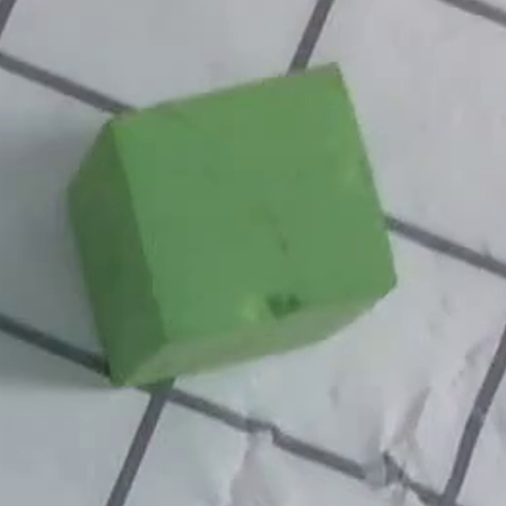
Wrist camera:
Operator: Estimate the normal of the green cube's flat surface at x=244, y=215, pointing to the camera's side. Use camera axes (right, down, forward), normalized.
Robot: [0.27, -0.28, -0.92]
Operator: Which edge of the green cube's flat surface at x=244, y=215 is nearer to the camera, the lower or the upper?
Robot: The lower edge.
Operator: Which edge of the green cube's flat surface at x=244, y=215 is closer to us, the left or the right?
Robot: The left edge.
